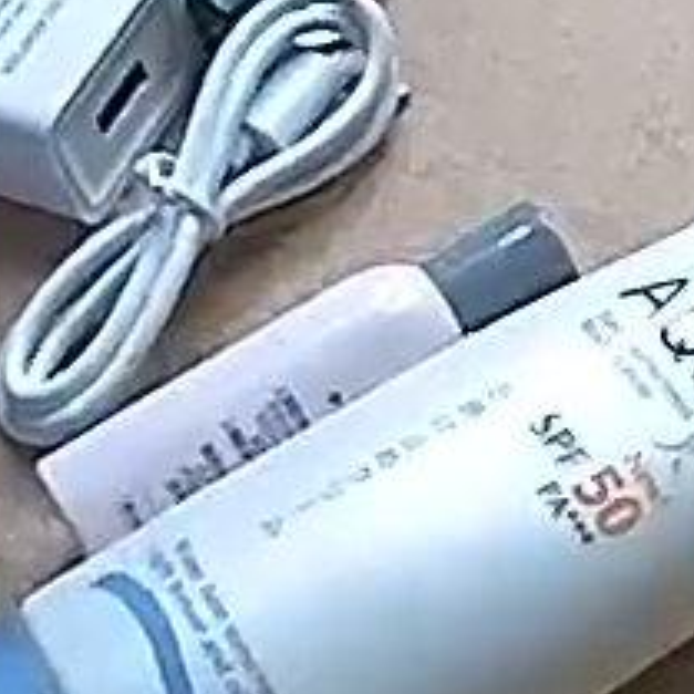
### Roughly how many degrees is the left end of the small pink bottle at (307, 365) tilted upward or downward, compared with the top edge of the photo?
down by 28°

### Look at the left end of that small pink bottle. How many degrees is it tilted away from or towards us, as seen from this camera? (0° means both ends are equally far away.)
towards by 7°

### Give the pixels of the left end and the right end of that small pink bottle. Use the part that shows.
(53, 501) and (562, 229)

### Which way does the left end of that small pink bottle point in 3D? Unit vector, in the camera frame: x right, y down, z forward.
[-0.87, 0.46, -0.15]

